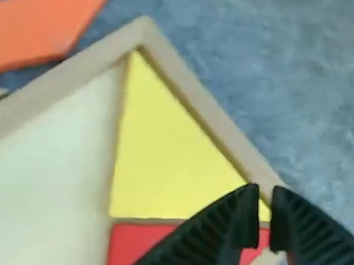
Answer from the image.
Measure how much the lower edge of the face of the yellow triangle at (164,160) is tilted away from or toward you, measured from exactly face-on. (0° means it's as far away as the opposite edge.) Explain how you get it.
Normal (right, down, forward): (0.06, -0.17, -0.98)
Result: Toward me by 6°
